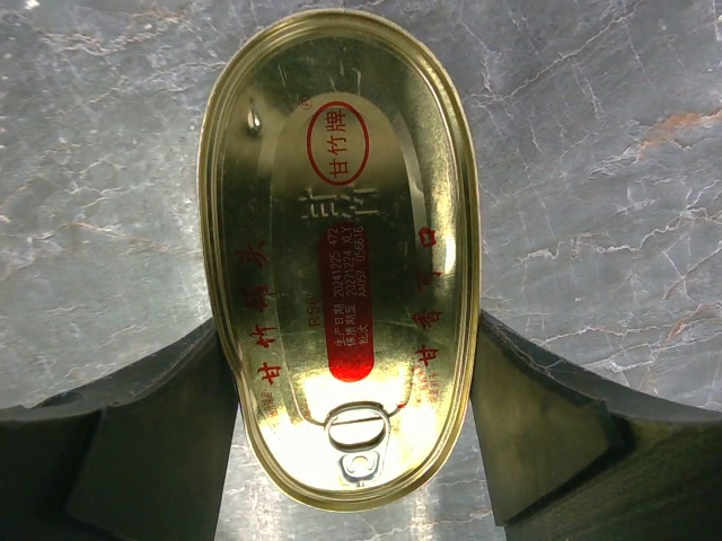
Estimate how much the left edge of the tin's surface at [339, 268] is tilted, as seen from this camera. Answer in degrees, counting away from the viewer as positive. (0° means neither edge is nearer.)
-2
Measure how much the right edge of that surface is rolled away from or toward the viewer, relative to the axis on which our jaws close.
4° away from the viewer.
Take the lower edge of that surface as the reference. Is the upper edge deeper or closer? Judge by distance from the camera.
Closer.
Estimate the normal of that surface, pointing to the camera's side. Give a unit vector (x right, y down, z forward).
[0.08, 0.20, -0.98]
